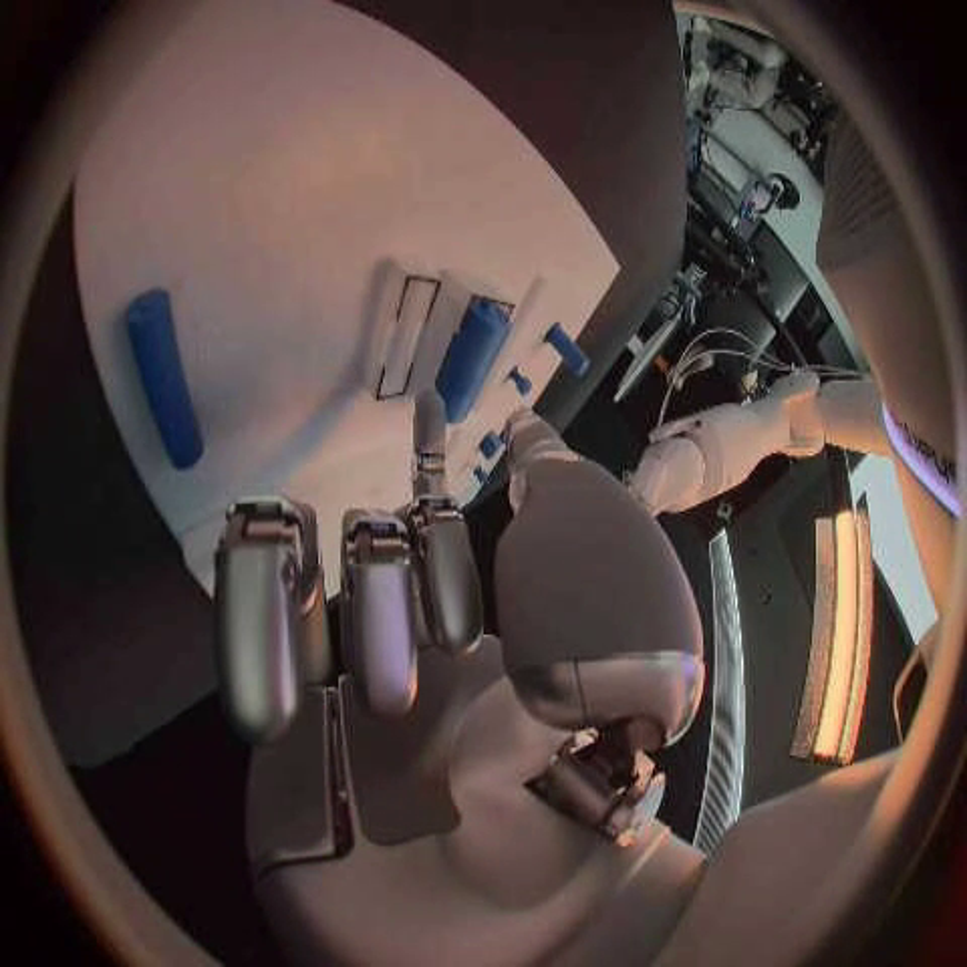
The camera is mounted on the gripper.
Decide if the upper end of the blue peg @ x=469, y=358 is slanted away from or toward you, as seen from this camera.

toward

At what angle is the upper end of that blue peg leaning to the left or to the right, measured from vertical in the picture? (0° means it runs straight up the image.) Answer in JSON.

{"direction": "right", "degrees": 22}

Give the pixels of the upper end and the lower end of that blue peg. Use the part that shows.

x=495, y=296 and x=444, y=419

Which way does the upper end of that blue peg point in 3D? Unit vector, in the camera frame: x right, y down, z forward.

(0.44, -0.60, -0.67)

